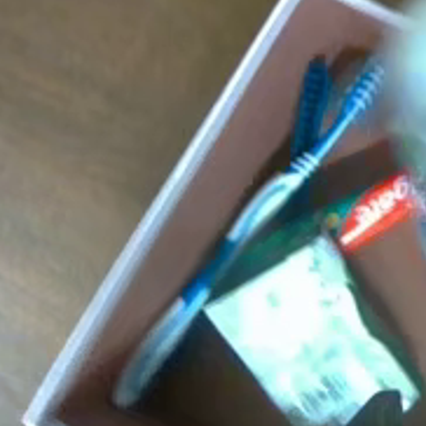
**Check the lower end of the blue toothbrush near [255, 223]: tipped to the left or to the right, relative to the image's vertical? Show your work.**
Ends: lower [108, 399]; upper [384, 69]
Result: left

